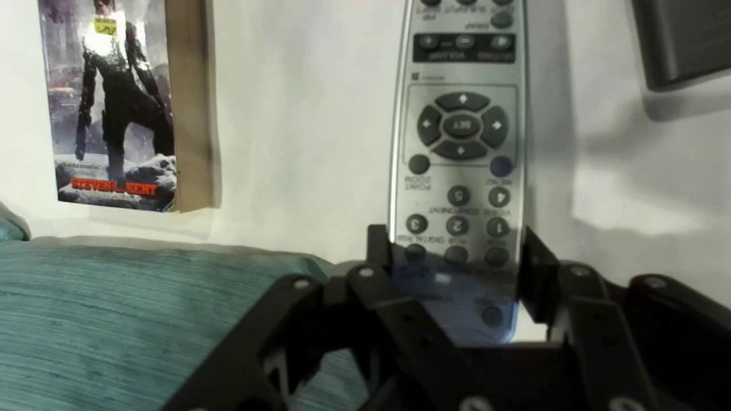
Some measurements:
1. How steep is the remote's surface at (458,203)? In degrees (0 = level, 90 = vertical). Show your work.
Normal (right, down, forward): x=-0.12, y=-0.01, z=-0.99
Up: x=-0.33, y=0.12, z=-0.94
Result: 15 deg
